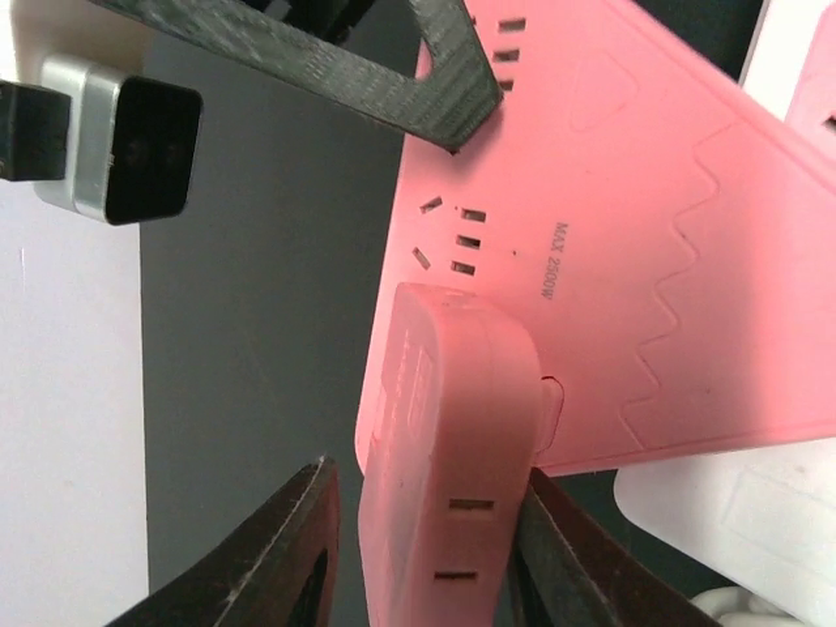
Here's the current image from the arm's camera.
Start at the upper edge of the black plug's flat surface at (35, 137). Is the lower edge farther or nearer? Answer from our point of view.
farther

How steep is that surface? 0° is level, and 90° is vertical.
85°

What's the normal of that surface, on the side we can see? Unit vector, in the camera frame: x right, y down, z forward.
x=0.58, y=0.44, z=-0.68

